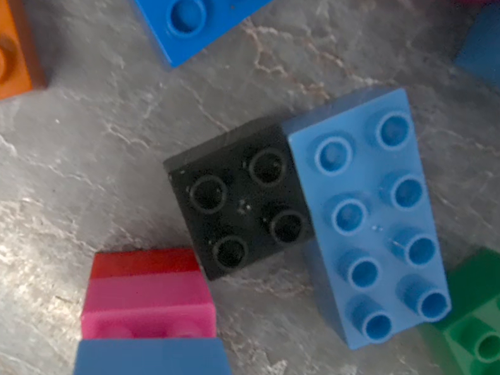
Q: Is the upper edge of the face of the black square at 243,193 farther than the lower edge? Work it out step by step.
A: Normal (right, down, forward): x=0.31, y=0.21, z=-0.93
Result: No
